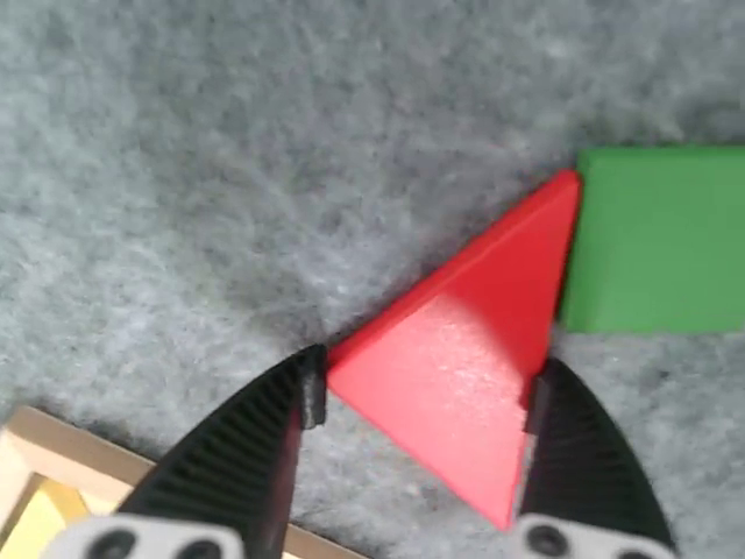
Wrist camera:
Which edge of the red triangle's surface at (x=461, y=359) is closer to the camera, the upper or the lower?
upper
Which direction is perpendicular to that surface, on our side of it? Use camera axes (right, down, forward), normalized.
x=-0.03, y=0.50, z=-0.87
